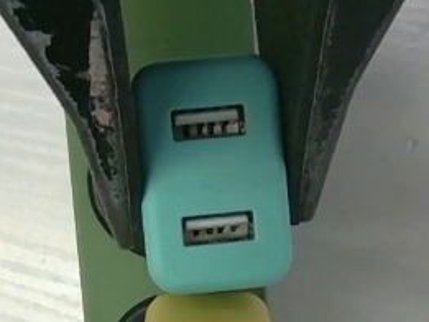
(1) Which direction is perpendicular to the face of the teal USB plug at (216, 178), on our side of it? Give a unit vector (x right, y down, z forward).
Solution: x=0.03, y=-0.06, z=-1.00
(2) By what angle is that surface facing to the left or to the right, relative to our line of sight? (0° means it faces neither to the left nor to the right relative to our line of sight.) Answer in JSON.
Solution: {"direction": "right", "degrees": 2}
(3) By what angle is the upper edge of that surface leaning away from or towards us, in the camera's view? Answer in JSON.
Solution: {"direction": "away", "degrees": 2}
